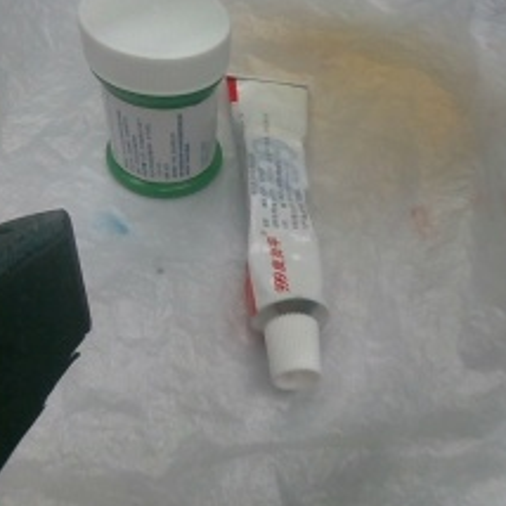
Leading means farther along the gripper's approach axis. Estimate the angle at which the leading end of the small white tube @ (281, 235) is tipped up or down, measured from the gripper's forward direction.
up by 37°
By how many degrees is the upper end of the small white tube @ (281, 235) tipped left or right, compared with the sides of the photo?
left by 5°
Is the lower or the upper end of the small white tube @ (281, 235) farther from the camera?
upper
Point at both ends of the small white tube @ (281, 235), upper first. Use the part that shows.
(267, 76) and (296, 389)
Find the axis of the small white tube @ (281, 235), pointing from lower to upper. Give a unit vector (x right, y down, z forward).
(-0.04, -0.80, 0.60)
